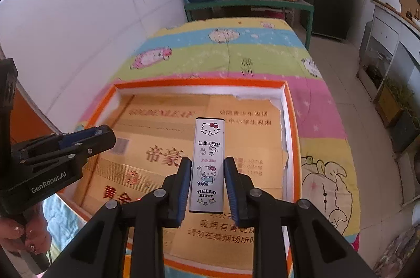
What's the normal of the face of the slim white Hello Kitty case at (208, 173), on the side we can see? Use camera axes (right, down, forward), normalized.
(0.03, -0.42, -0.91)
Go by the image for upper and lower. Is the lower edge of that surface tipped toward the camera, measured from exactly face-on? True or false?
True
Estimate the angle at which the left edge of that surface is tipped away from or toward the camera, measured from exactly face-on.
Toward by 1°
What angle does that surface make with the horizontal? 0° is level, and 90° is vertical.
13°
